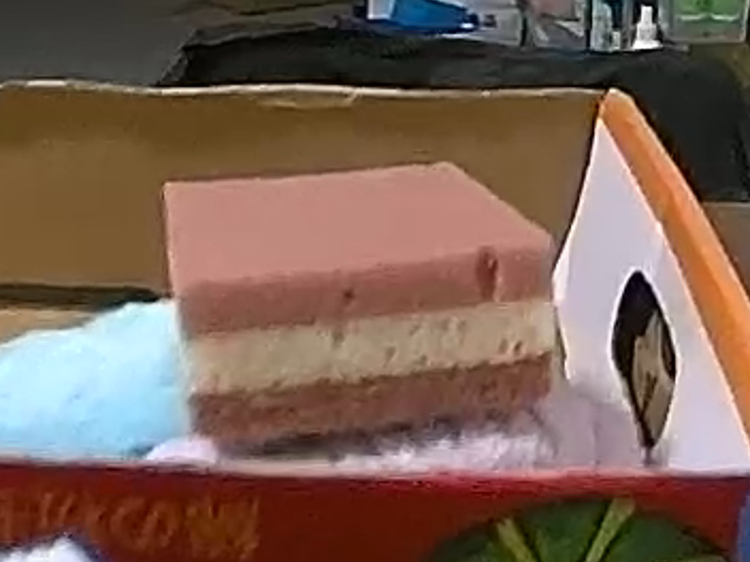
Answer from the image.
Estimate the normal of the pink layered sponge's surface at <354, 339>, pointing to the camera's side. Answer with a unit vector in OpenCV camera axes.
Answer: (0.16, 0.19, -0.97)
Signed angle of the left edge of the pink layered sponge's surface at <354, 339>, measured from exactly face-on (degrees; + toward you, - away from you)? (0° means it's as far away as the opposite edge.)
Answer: 9
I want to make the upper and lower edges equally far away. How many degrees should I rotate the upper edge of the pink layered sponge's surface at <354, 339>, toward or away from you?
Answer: Turn it away from me by 13°.
